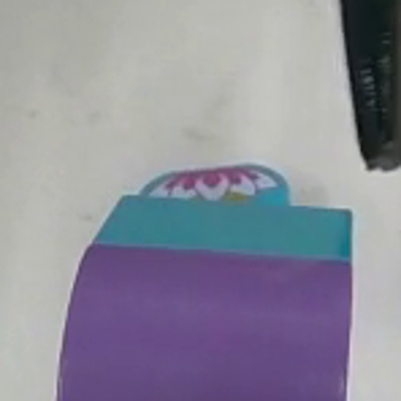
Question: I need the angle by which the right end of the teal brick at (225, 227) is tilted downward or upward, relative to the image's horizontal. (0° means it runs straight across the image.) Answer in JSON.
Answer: {"direction": "down", "degrees": 4}

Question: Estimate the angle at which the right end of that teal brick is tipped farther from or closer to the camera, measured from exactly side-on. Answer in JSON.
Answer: {"direction": "closer", "degrees": 4}

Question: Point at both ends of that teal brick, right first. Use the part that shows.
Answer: (352, 237) and (97, 218)

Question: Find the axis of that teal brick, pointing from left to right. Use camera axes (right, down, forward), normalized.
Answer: x=0.99, y=0.07, z=-0.09

